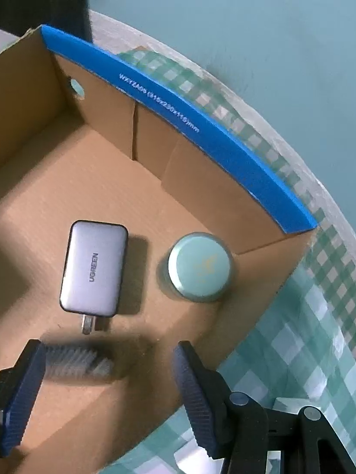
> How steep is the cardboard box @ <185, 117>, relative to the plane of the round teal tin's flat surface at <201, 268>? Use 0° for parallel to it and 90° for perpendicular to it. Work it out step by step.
Ends: right <305, 235>; left <36, 36>
Axis, left to right (right, down, forward): [0.72, 0.70, 0.00]
Other normal: [0.18, -0.23, -0.96]
Result: 2 degrees
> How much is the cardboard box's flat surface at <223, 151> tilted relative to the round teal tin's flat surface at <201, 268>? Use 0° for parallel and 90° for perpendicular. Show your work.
Normal (right, down, forward): [-0.64, 0.67, -0.37]
Other normal: [0.18, -0.23, -0.96]
Result: 85 degrees
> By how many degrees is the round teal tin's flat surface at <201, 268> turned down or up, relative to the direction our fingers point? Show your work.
Normal (right, down, forward): [0.18, -0.23, -0.96]
Fingers: [-0.25, -0.10, 0.96]
Result: 19 degrees up
